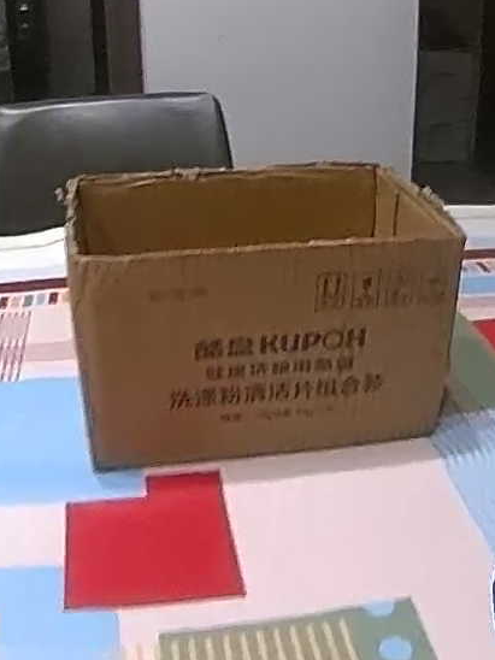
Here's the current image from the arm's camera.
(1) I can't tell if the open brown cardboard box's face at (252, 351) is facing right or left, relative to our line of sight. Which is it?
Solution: right
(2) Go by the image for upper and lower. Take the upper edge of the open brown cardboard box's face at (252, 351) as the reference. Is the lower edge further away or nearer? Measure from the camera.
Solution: further away
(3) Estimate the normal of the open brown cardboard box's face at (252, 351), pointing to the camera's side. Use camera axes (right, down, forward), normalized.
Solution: (0.17, 0.50, -0.85)
